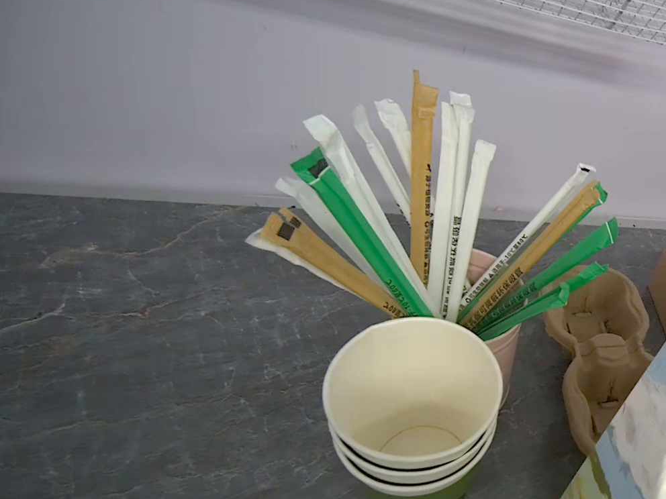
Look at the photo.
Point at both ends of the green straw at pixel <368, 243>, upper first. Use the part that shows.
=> <305, 154> and <422, 319>
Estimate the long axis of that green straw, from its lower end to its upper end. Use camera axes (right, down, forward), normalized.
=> (-0.48, -0.70, -0.53)
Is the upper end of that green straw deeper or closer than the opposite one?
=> Closer
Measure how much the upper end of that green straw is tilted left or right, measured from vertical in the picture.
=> Left by 35 degrees
